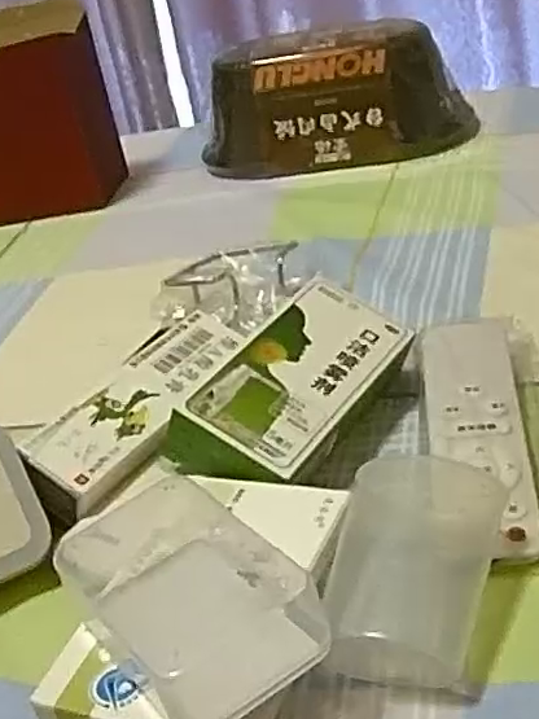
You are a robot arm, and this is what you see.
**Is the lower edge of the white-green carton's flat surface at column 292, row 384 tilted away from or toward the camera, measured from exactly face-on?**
toward

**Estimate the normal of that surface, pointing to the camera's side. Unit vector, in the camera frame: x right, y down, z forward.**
x=0.18, y=-0.71, z=-0.69

